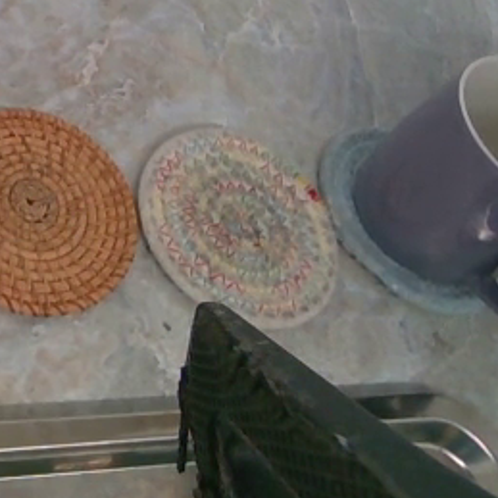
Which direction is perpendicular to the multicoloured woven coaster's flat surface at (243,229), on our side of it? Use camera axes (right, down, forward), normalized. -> x=0.51, y=-0.39, z=-0.77
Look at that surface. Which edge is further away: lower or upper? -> Upper.
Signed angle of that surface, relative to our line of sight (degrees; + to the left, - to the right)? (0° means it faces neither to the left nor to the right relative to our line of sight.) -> -33
